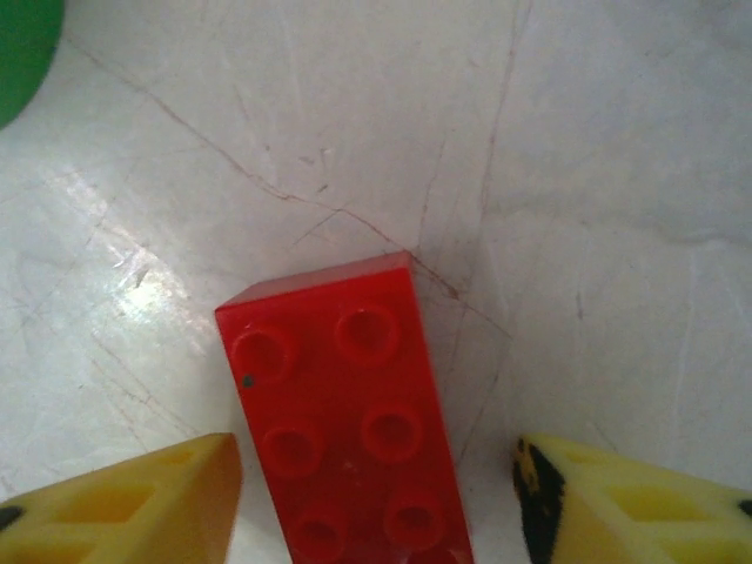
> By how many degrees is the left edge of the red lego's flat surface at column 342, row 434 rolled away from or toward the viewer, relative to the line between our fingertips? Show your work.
Normal (right, down, forward): x=-0.03, y=0.22, z=-0.97
Line between the fingertips: x=1.00, y=-0.01, z=0.00
Result: 2 degrees away
